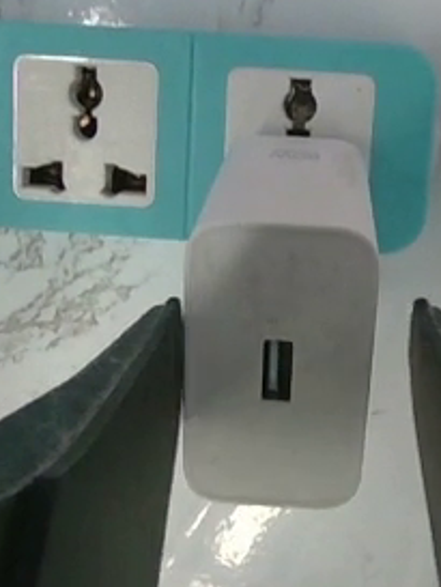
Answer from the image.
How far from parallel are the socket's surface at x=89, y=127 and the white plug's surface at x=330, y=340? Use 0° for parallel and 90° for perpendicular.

2 degrees

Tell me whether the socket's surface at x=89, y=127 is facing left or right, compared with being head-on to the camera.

left

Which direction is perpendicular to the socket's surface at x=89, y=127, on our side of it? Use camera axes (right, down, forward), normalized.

(-0.14, 0.27, -0.95)

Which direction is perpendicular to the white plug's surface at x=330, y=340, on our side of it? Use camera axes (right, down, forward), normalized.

(-0.13, 0.30, -0.95)

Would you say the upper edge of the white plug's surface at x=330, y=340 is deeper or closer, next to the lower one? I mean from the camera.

closer

